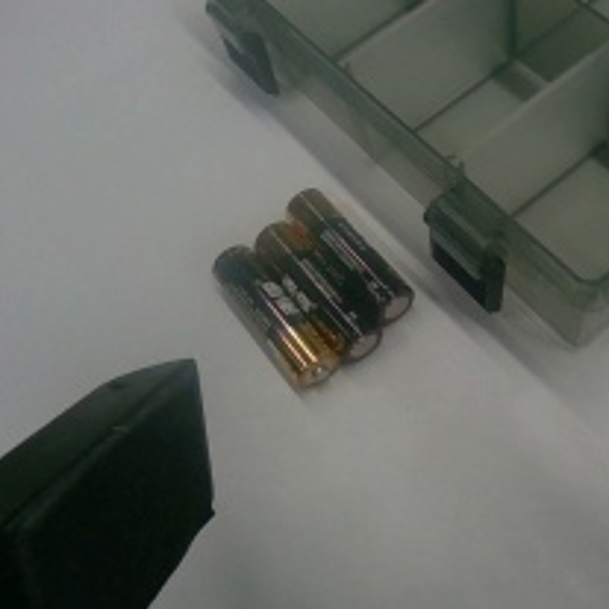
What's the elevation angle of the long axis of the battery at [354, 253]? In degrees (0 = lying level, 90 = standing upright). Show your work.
Ends: upper [297, 196]; lower [409, 308]
Axis, lower to upper (right, down, forward): (-0.57, -0.64, 0.51)
Up: (-0.31, -0.44, -0.85)
Result: 2 degrees

